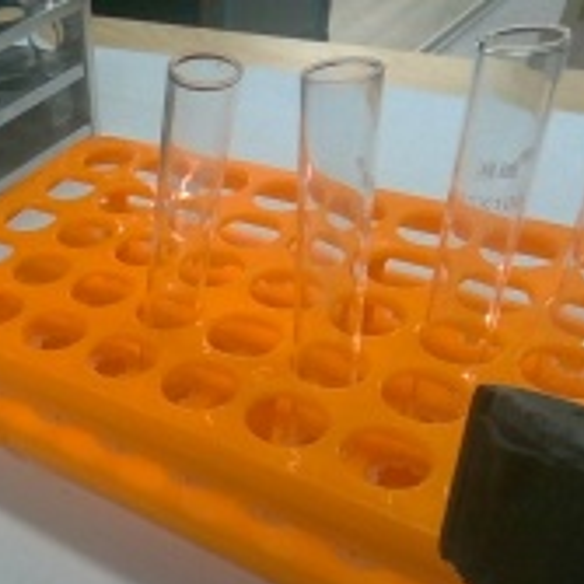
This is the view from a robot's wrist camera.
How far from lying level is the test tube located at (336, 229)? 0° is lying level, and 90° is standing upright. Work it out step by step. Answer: Ends: upper (344, 59); lower (328, 386)
Axis, lower to upper (right, down, forward): [-0.02, -0.80, -0.59]
Up: [0.08, -0.81, -0.58]
Result: 84 deg
